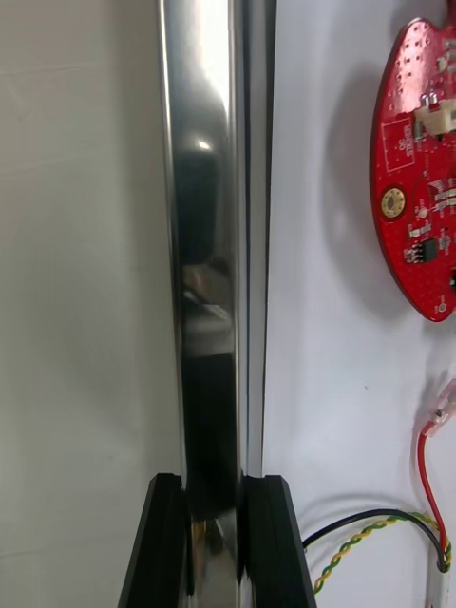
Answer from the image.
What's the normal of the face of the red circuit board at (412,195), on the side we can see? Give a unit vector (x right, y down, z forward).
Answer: x=0.21, y=0.30, z=-0.93
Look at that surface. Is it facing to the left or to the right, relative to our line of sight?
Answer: To the right
